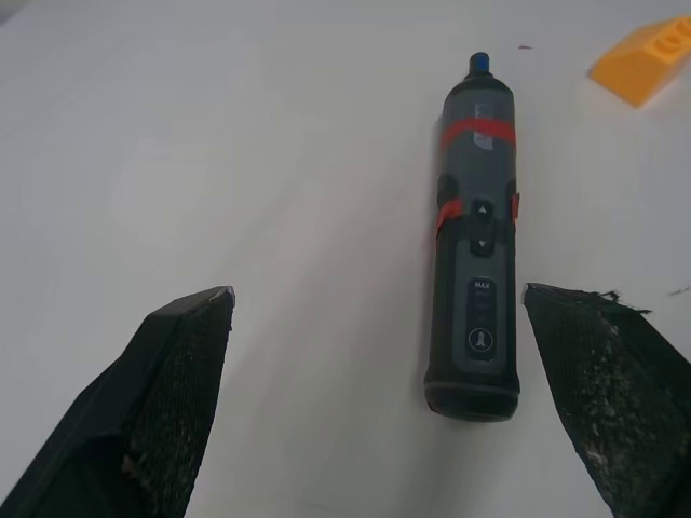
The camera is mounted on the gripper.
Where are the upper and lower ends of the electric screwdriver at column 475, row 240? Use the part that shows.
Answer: column 475, row 53 and column 473, row 420
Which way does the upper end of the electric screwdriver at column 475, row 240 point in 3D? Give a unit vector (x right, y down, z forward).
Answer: (0.14, -0.88, 0.45)
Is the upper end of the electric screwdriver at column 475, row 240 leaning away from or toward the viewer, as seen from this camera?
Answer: Away
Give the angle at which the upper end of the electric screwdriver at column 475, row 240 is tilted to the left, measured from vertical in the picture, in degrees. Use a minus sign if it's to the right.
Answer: 0
